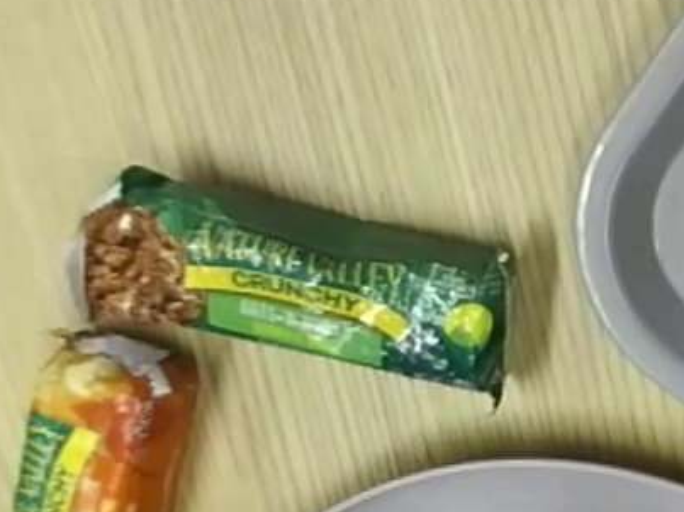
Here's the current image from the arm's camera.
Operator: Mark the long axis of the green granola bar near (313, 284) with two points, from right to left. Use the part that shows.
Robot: (516, 327) and (79, 234)
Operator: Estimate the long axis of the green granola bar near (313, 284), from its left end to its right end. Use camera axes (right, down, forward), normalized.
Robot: x=0.91, y=0.20, z=-0.37
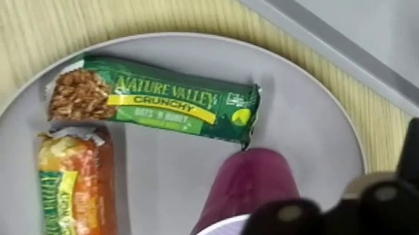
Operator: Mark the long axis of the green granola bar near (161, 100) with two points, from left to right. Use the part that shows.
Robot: (51, 79) and (255, 118)
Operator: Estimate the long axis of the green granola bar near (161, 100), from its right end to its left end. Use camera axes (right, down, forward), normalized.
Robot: x=-0.97, y=-0.22, z=0.05
